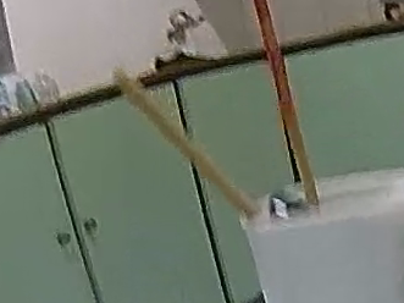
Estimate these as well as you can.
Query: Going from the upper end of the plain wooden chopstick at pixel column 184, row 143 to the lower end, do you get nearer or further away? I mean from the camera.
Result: Further away.
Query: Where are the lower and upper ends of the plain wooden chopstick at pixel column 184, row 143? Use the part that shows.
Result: column 255, row 216 and column 112, row 71
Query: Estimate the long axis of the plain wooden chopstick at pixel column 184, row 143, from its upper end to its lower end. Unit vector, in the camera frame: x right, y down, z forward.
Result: [0.68, 0.71, 0.17]
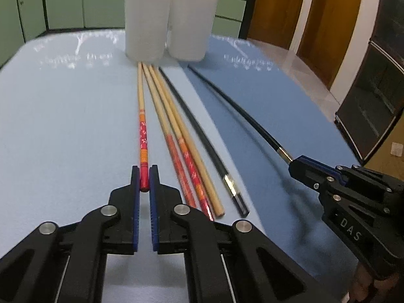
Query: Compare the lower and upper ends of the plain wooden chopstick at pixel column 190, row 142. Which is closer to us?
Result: Lower.
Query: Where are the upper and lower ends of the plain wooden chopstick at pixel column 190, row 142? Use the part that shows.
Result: column 155, row 69 and column 221, row 216
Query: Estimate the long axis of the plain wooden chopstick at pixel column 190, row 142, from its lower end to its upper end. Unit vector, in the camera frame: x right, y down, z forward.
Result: [-0.37, -0.77, 0.51]
